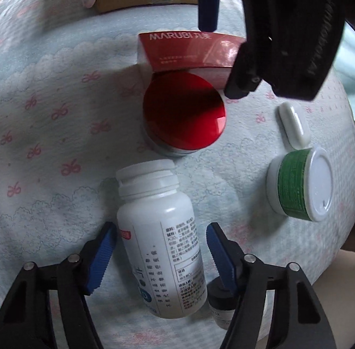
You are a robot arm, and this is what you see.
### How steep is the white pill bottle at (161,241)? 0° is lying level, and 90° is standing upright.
5 degrees

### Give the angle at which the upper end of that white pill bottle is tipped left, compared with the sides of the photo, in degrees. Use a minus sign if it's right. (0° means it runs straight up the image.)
14

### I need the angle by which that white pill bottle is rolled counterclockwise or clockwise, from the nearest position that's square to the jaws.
14 degrees counterclockwise

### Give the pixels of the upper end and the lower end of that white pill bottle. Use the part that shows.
(142,162) and (181,317)

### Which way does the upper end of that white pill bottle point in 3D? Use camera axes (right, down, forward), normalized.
[-0.23, -0.97, 0.07]

